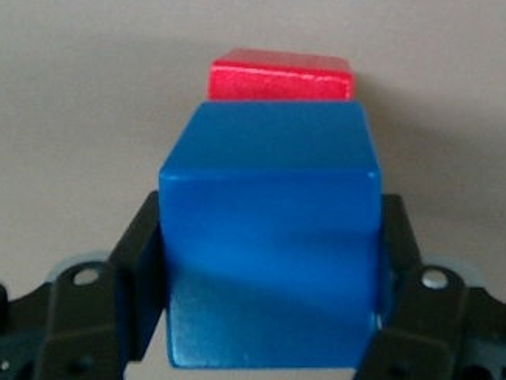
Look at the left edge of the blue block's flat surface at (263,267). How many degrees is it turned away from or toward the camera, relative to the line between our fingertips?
toward by 1°
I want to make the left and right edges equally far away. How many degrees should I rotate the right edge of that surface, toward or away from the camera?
turn it away from the camera by 3°
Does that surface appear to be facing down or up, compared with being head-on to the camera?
down
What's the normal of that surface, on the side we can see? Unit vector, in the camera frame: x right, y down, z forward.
(-0.07, 0.39, -0.92)
